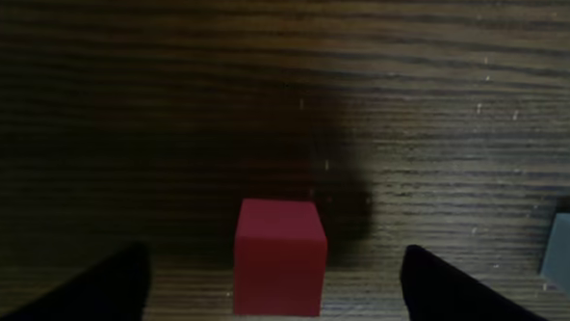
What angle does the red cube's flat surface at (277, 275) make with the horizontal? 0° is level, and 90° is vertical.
3 degrees

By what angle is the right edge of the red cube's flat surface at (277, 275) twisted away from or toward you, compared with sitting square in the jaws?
Away from me by 3 degrees

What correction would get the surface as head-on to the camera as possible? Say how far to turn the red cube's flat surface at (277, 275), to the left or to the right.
0 degrees

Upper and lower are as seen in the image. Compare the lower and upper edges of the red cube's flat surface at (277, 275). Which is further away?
The lower edge

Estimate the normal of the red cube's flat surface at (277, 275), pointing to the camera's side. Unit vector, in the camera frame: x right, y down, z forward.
(0.03, 0.19, -0.98)

